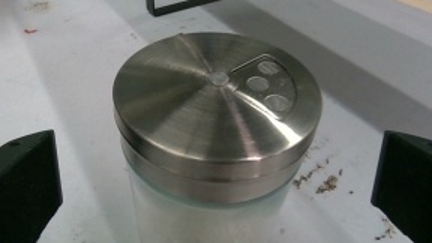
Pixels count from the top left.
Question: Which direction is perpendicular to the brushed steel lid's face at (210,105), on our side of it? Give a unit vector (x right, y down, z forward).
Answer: (0.07, -0.72, -0.69)

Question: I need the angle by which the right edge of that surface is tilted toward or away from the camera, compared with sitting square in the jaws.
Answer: 0 deg

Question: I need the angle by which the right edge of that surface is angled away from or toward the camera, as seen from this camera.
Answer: 5 deg away

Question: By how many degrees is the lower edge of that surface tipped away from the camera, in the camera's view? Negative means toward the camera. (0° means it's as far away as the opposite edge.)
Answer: -49

